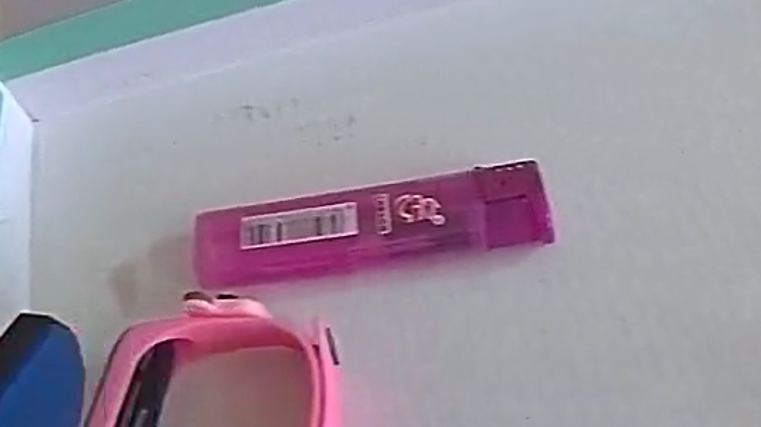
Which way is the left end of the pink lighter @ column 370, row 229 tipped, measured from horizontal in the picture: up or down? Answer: Down
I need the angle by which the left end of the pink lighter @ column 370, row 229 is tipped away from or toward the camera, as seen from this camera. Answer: Away from the camera by 7 degrees
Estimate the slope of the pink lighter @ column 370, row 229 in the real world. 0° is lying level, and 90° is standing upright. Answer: 0 degrees
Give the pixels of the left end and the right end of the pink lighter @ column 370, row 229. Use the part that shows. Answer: column 192, row 256 and column 548, row 197
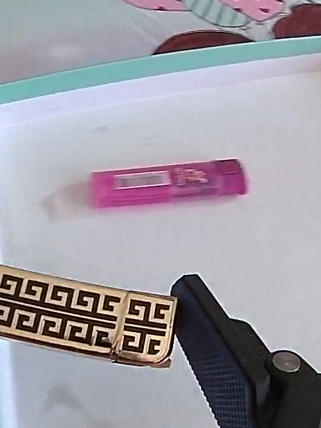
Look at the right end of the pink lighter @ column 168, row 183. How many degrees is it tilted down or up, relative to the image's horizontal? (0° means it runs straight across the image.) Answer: Up by 7 degrees
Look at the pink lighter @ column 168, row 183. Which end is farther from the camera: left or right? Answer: The right end
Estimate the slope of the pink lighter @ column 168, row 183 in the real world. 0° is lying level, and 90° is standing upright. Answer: 1 degree
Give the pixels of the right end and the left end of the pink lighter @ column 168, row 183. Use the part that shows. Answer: column 246, row 173 and column 88, row 193
